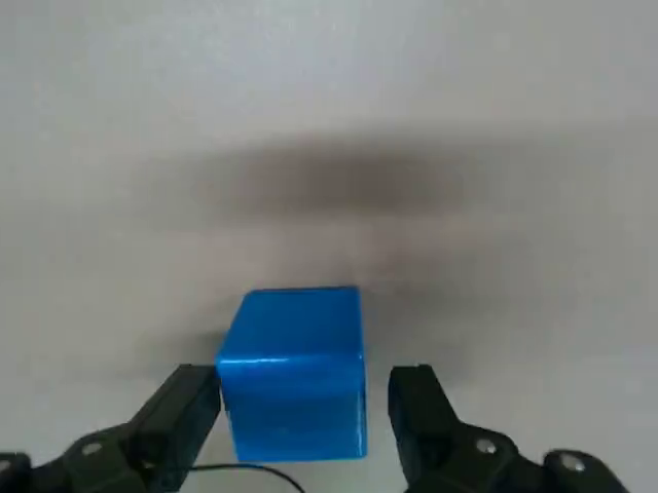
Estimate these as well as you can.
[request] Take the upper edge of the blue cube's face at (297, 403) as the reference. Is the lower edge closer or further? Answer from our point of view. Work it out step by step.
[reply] Normal (right, down, forward): x=-0.03, y=0.36, z=-0.93
Result: Further.
